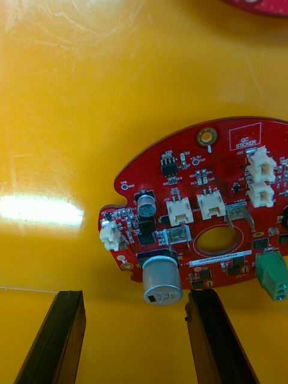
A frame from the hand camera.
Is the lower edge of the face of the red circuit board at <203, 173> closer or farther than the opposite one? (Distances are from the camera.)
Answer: farther
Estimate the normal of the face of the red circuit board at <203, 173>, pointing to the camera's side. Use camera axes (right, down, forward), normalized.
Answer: (0.05, 0.61, -0.79)
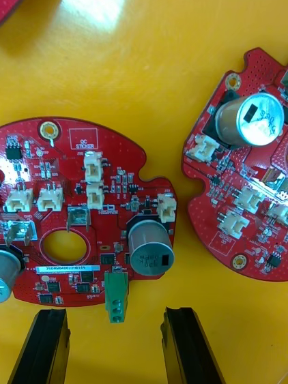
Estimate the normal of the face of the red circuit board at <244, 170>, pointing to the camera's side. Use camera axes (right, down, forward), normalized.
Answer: (0.22, 0.19, -0.96)
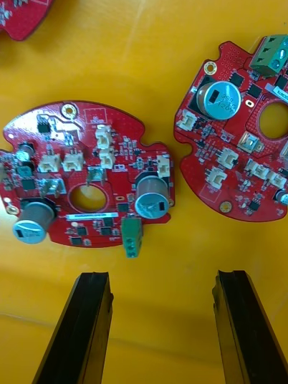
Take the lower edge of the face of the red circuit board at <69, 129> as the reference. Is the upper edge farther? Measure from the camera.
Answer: no
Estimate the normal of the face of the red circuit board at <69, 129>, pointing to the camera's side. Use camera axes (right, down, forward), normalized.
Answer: (-0.02, 0.62, -0.78)
